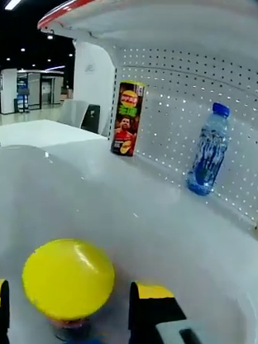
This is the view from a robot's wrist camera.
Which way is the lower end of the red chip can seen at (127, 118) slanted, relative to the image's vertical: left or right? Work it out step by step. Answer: Ends: lower (121, 155); upper (132, 81)
Result: left
